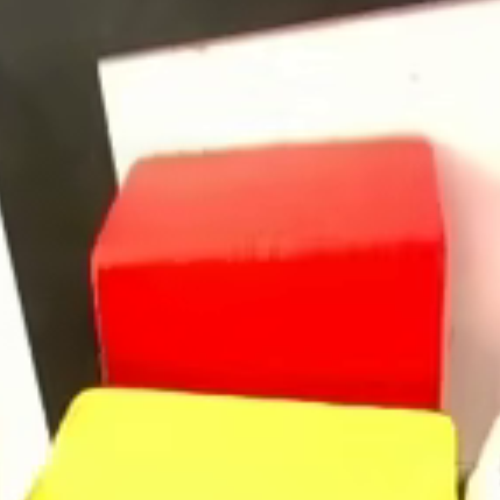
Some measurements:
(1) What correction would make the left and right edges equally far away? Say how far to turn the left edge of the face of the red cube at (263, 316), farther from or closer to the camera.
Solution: turn it 4° closer to the camera
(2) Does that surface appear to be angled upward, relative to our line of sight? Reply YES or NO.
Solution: NO
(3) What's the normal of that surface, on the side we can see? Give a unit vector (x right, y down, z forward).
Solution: x=-0.08, y=0.34, z=-0.94
